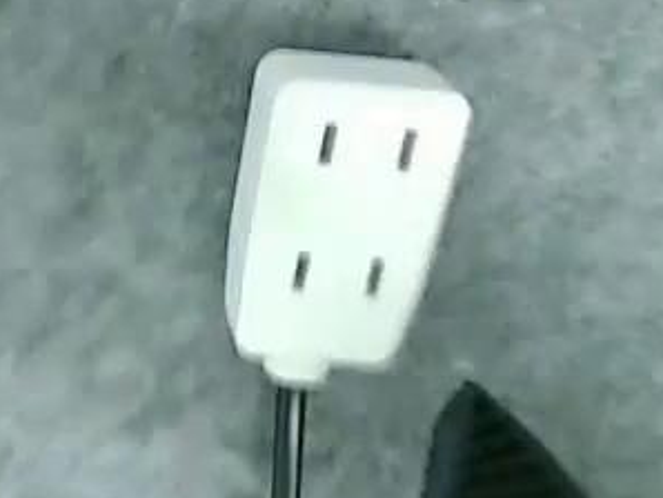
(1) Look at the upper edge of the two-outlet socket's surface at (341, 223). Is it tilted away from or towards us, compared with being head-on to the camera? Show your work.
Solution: Normal (right, down, forward): [0.16, 0.43, -0.89]
Result: Towards us.
